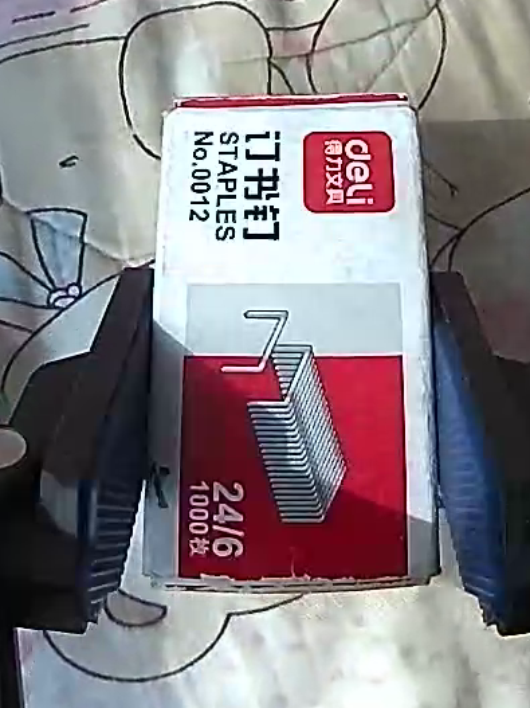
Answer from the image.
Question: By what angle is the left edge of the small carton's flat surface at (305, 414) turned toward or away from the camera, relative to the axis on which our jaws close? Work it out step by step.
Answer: Normal (right, down, forward): x=-0.03, y=-0.09, z=-1.00
Line between the fingertips: x=1.00, y=0.01, z=-0.01
Result: 1° away

